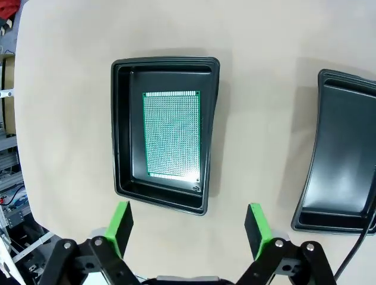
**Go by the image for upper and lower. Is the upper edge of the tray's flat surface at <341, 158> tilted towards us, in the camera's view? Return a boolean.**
True

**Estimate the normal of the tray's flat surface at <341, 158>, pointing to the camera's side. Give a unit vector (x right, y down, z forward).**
[-0.30, 0.21, -0.93]

